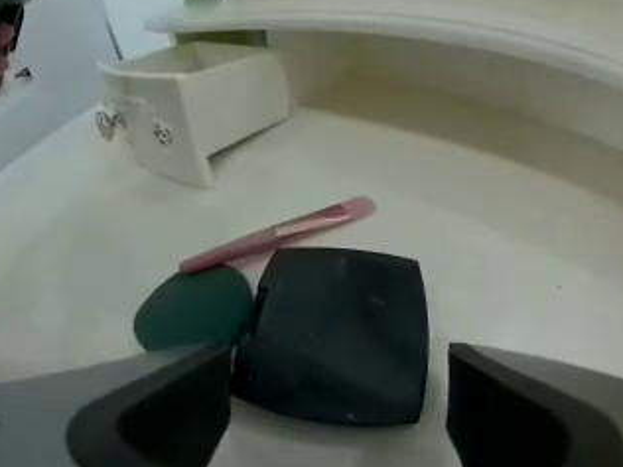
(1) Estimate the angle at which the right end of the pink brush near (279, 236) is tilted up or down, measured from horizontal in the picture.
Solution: 19 degrees up
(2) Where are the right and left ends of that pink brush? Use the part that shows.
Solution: (373, 202) and (180, 270)
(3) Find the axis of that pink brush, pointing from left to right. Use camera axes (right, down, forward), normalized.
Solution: [0.93, -0.34, 0.15]
